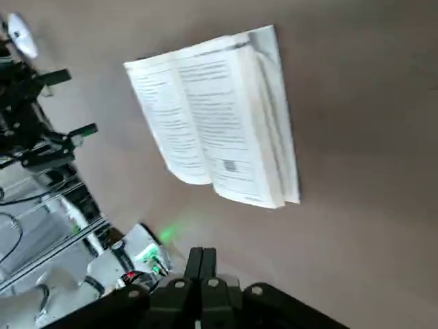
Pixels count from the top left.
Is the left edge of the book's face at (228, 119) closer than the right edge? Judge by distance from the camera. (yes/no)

no

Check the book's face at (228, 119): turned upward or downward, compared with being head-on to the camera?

downward

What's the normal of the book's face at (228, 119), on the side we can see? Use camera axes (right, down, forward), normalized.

[-0.73, 0.45, -0.51]

